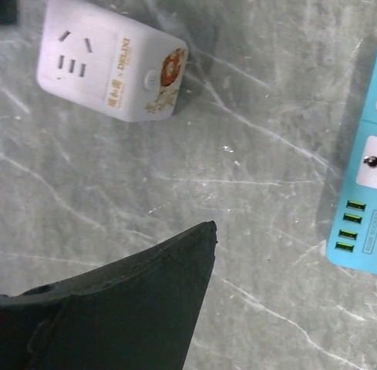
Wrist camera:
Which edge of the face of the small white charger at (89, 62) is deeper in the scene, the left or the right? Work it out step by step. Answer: Normal (right, down, forward): x=-0.41, y=0.21, z=-0.89
Result: left
